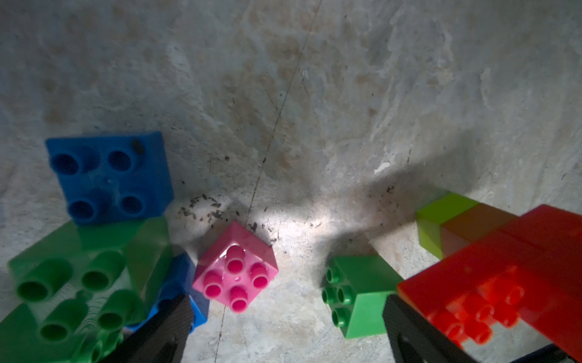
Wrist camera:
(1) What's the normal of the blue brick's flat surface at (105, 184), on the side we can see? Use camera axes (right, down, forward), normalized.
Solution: x=0.24, y=0.31, z=-0.92
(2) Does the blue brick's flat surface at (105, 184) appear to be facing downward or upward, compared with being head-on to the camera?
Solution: downward
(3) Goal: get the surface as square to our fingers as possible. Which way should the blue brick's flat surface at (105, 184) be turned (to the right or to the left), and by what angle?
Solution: turn it 13° to the left
